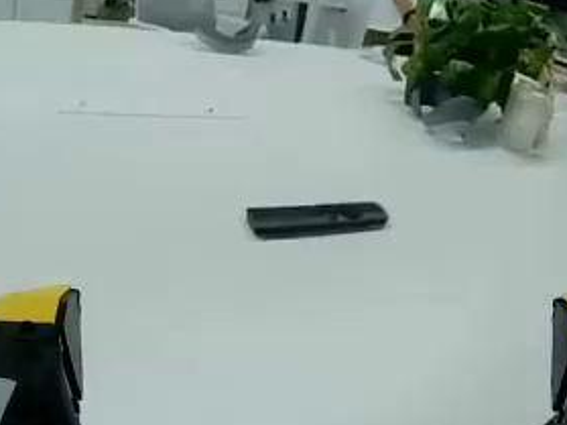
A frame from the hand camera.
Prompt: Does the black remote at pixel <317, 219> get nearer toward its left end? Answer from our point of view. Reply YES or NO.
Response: YES

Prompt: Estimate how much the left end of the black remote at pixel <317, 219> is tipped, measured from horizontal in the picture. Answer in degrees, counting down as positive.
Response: 4

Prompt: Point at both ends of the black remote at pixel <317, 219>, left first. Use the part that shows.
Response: <247, 222> and <387, 214>

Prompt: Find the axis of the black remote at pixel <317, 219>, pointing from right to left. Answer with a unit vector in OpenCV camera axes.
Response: [-0.94, 0.04, -0.33]

